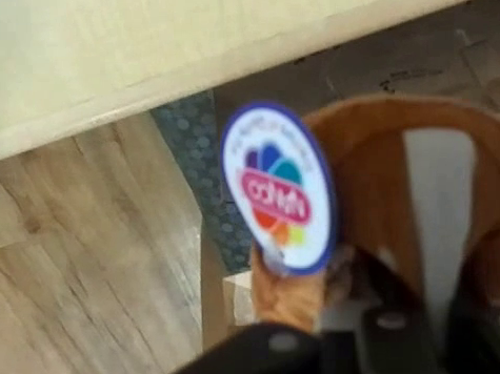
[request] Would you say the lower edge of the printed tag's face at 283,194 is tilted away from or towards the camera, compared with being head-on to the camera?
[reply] Away.
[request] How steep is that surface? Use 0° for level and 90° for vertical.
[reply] 52 degrees.
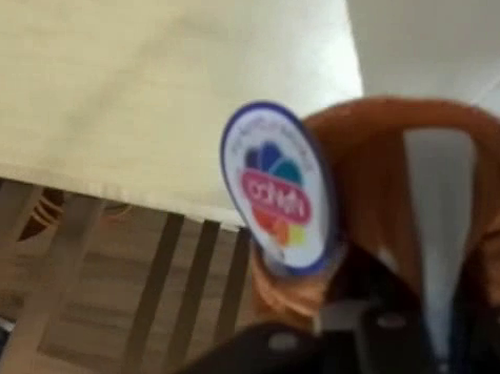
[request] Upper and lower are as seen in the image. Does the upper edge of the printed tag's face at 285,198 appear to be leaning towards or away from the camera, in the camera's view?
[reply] Towards.
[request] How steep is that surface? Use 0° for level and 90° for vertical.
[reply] 37 degrees.
